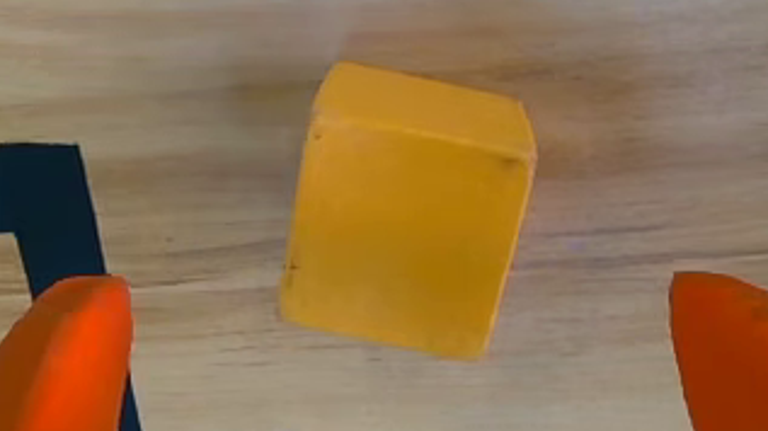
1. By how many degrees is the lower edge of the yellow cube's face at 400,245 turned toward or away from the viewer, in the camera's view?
22° away from the viewer
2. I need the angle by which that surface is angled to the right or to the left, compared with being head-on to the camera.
5° to the left
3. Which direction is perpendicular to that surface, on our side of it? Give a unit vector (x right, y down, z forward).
[-0.09, 0.35, -0.93]
